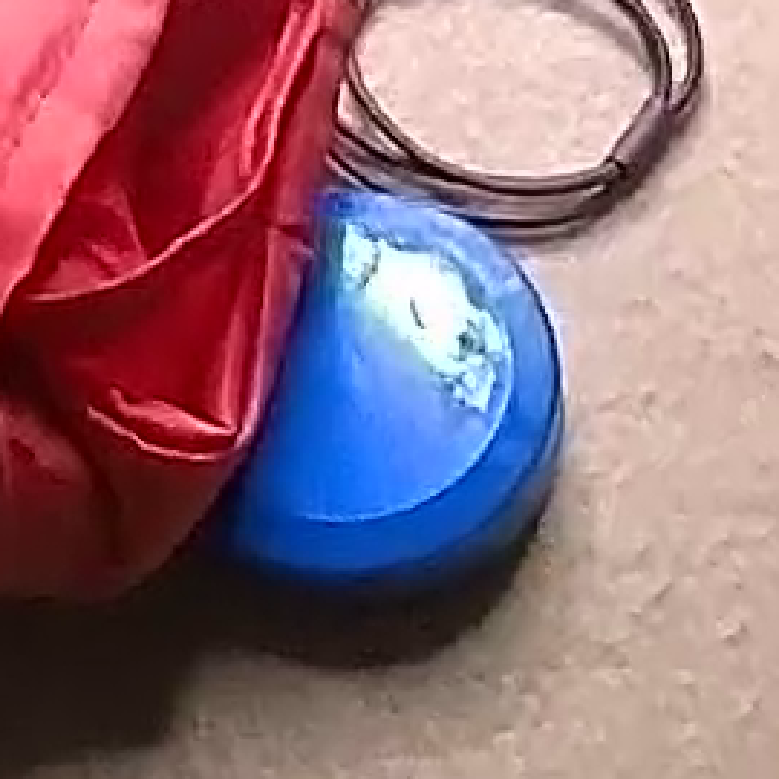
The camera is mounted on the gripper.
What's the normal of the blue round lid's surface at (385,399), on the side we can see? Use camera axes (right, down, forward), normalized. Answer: [-0.05, -0.44, -0.90]
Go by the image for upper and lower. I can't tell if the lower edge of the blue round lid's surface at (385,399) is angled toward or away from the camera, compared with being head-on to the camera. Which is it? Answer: Toward the camera
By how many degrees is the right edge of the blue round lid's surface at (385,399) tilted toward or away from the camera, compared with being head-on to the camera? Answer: 3 degrees toward the camera
